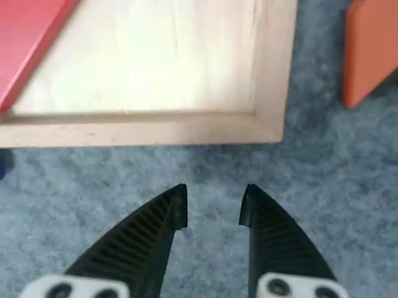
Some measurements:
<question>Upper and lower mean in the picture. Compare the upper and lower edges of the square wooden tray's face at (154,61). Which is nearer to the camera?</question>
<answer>The upper edge</answer>
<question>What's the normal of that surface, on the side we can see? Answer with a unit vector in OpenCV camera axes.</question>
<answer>(0.00, 0.43, -0.90)</answer>
